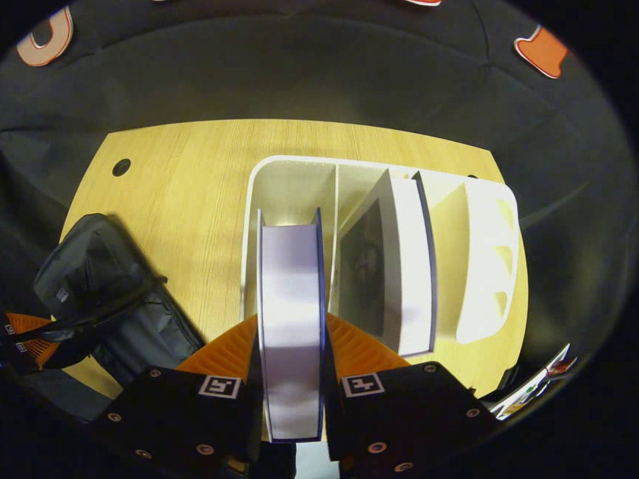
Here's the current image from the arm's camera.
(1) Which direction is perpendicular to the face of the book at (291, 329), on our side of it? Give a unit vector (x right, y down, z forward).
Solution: x=0.07, y=-0.33, z=-0.94
